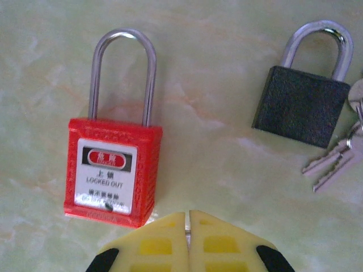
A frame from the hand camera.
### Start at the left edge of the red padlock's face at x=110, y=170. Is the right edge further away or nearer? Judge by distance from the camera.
nearer

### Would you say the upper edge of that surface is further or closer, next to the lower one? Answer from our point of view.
closer

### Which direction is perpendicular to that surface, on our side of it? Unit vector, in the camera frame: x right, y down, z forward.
x=-0.13, y=0.11, z=-0.99

